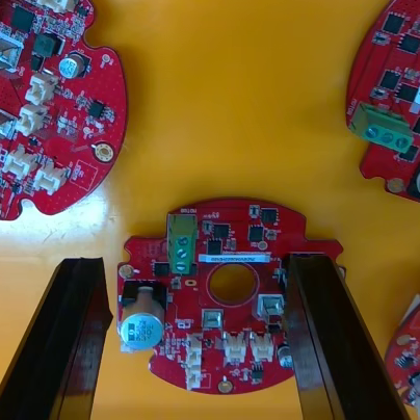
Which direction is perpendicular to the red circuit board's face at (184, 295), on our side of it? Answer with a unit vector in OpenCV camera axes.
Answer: [0.05, 0.48, -0.88]
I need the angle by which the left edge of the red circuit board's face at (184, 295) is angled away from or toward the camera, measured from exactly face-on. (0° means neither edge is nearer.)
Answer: 0°
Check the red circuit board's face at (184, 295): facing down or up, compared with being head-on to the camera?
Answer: down
